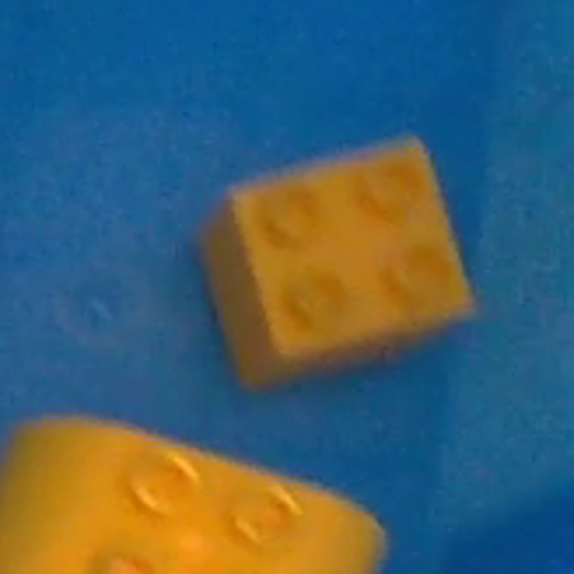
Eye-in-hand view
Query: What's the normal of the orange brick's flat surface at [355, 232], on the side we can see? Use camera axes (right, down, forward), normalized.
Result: [0.32, -0.32, -0.89]
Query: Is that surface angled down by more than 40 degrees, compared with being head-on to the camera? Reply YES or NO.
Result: NO
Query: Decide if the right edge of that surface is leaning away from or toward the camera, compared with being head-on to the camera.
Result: Away.
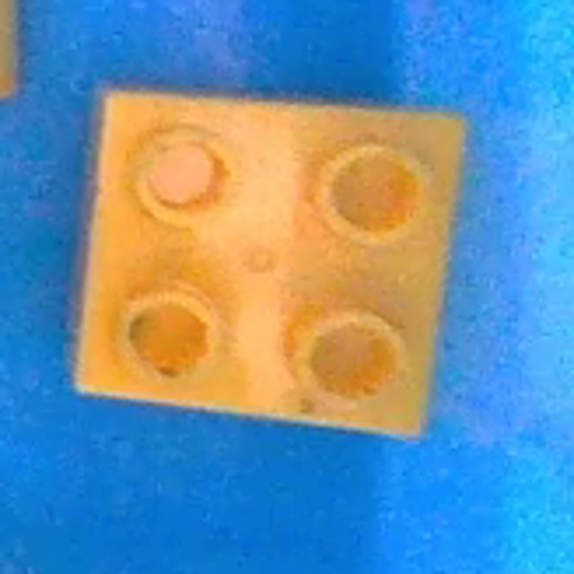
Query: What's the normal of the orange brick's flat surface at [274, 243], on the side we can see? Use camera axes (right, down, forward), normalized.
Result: [0.10, 0.20, -0.97]
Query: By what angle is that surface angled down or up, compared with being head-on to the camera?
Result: Down by 10 degrees.
